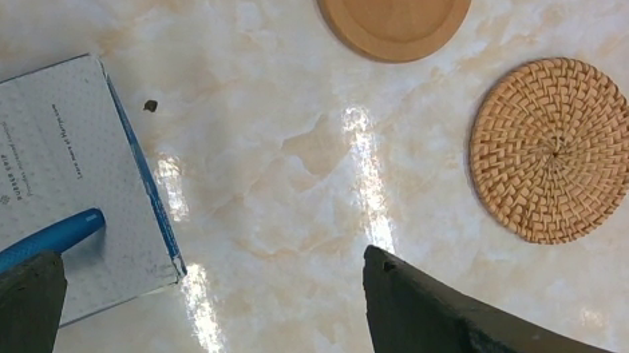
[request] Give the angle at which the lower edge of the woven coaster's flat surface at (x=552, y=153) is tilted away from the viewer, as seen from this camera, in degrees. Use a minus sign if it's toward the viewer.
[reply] 0
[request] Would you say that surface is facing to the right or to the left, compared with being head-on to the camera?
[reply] Right
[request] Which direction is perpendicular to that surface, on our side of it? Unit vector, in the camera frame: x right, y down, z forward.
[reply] (0.33, 0.03, -0.94)
